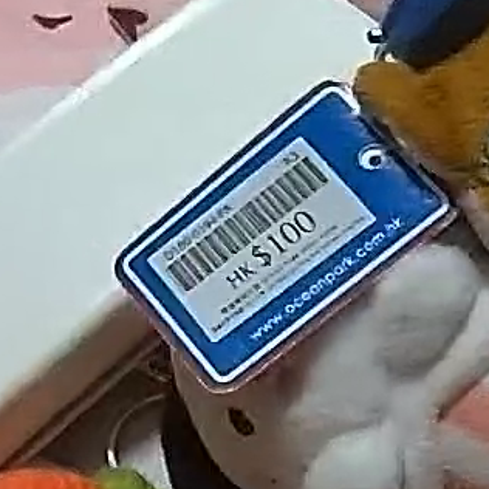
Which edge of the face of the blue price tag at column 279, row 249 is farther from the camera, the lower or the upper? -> the upper edge
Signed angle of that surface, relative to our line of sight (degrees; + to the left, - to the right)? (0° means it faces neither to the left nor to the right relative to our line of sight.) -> 15
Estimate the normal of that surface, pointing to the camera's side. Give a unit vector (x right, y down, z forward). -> x=-0.27, y=-0.31, z=-0.91
